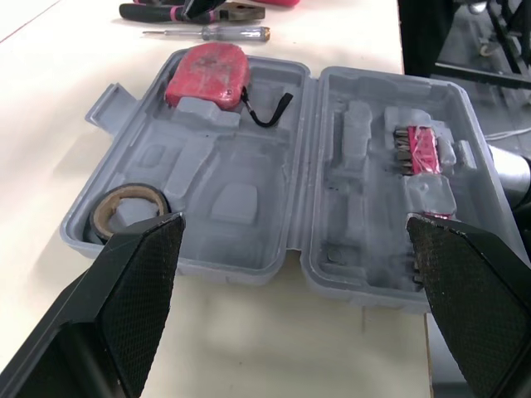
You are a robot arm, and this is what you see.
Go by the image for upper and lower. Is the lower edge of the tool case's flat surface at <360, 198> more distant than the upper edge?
no

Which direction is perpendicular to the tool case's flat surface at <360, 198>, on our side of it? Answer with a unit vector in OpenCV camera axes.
x=0.03, y=-0.56, z=-0.83

